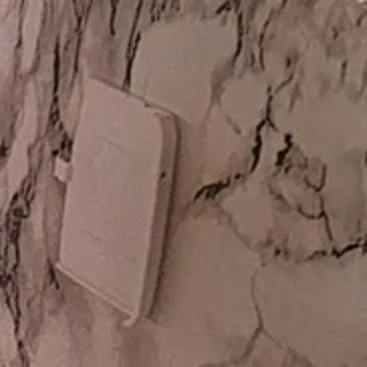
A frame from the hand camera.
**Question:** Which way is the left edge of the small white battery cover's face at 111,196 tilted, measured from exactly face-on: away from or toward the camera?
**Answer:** Away from the camera.

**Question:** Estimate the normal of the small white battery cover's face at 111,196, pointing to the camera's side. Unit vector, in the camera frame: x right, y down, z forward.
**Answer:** x=-0.64, y=0.08, z=-0.76

